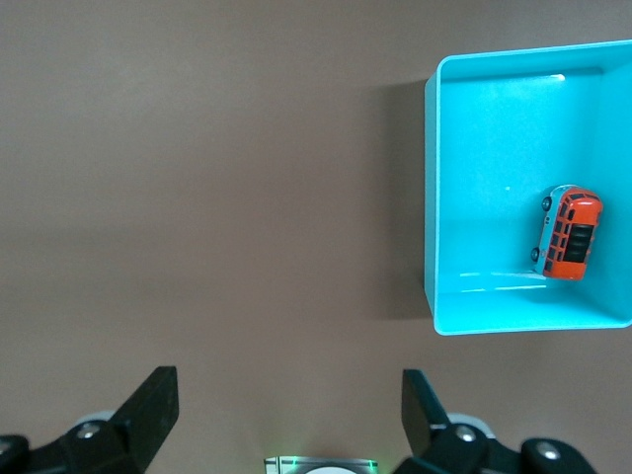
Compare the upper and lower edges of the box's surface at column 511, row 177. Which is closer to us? the upper edge
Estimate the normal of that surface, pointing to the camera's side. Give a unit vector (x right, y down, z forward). [-0.04, 0.27, -0.96]
